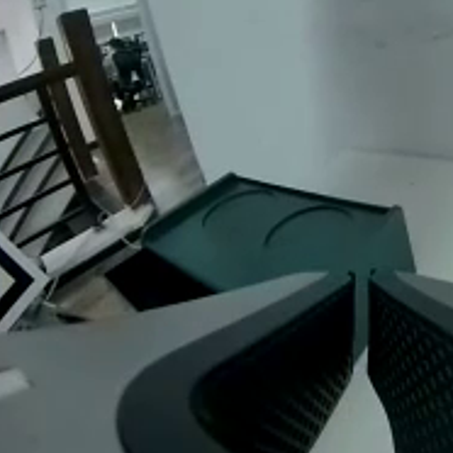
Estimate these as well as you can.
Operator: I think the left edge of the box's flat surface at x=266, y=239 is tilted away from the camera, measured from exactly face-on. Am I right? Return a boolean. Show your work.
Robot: Normal (right, down, forward): (-0.36, -0.78, -0.51)
Result: True
